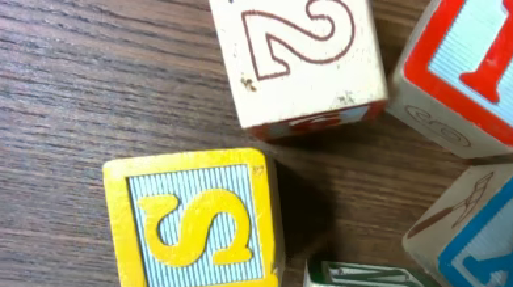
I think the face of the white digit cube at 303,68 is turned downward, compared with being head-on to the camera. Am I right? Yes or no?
no
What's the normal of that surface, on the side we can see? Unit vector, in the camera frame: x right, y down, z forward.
[-0.14, -0.09, -0.99]
